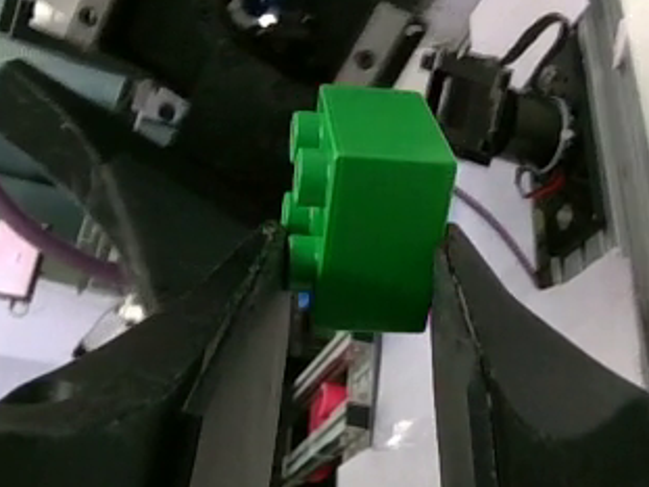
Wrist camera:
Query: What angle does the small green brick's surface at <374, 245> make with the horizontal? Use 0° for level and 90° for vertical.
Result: 85°
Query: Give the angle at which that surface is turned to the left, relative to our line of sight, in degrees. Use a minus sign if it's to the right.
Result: -5
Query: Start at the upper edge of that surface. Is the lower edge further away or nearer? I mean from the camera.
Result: further away
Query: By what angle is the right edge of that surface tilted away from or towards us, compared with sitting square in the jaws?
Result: 6° away from us
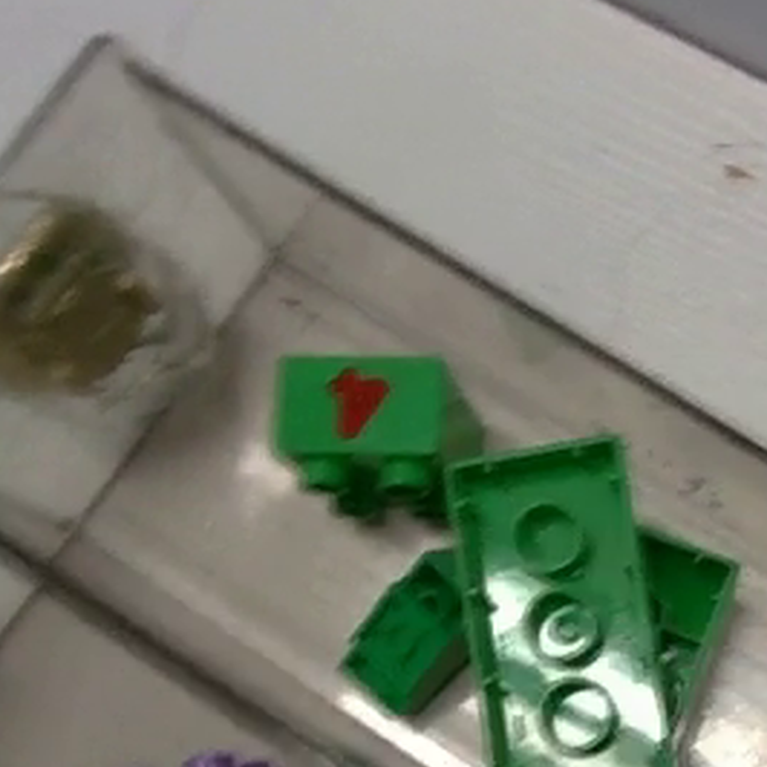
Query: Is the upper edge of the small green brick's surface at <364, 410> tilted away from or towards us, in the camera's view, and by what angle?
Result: 23° away from us
